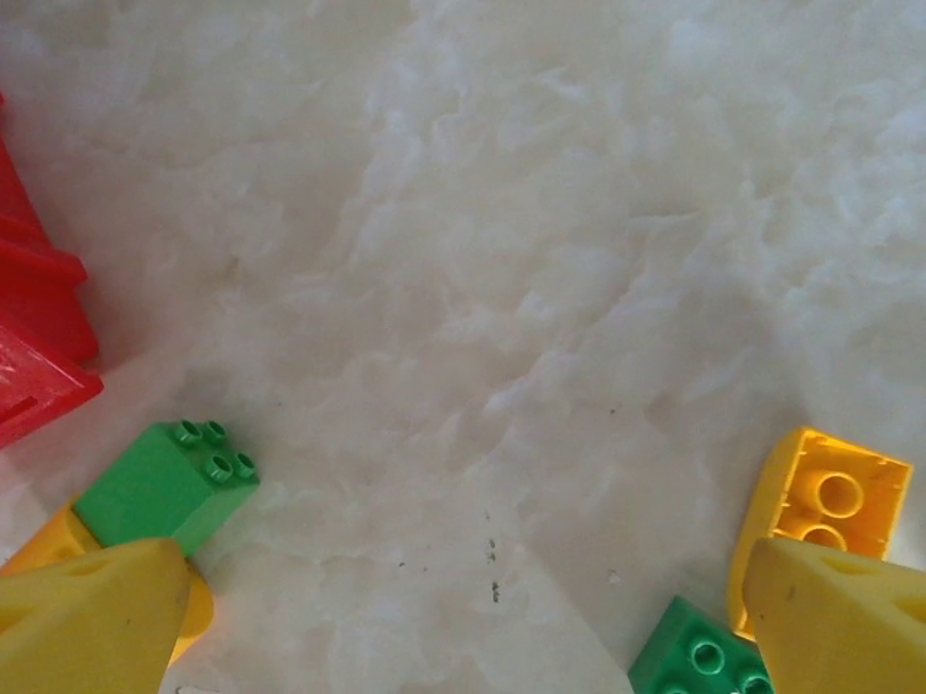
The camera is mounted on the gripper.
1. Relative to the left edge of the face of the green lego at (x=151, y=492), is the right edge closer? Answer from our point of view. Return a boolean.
true
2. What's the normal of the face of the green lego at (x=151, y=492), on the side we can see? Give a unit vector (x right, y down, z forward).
[-0.09, -0.15, -0.98]
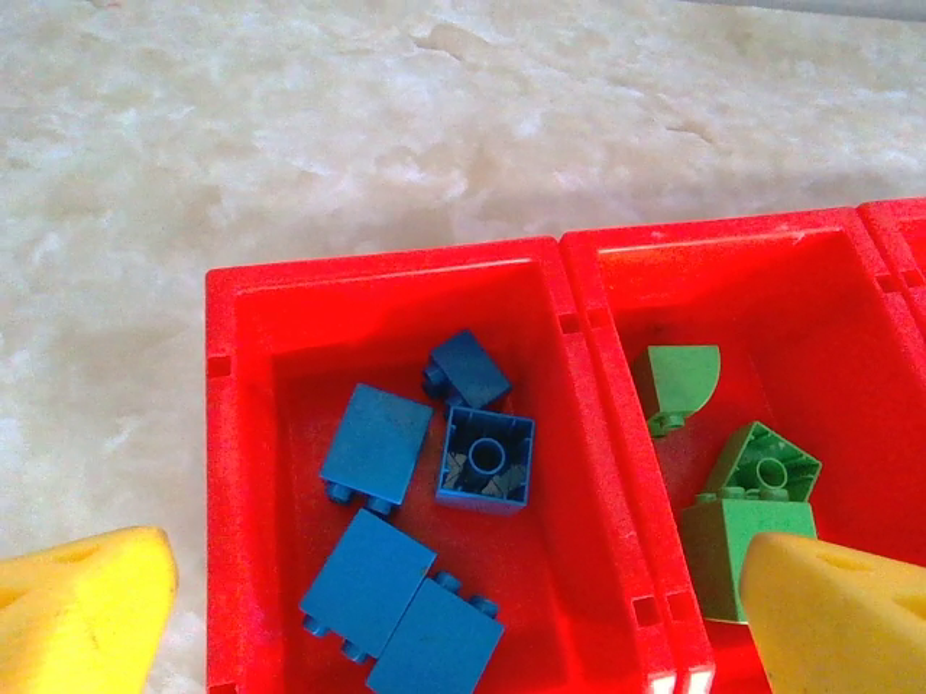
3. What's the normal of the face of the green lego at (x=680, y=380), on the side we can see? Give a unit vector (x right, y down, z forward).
[0.09, -0.38, -0.92]
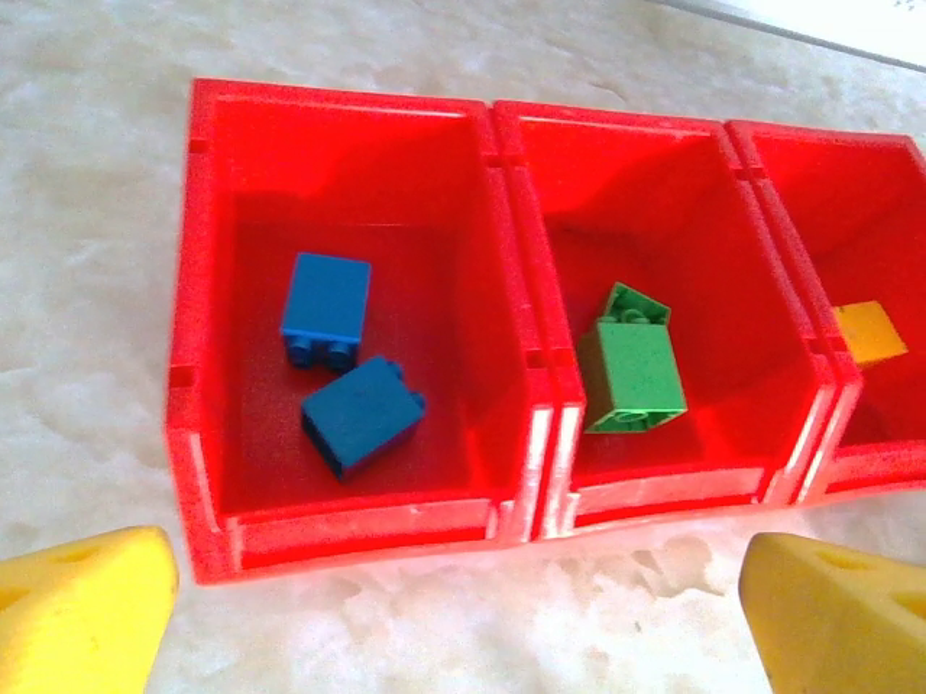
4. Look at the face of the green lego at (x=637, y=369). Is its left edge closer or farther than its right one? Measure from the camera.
closer
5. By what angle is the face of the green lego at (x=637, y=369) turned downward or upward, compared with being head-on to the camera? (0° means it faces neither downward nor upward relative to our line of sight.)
27 degrees up
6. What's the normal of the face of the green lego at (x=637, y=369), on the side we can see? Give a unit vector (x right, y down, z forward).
[0.21, -0.44, -0.87]
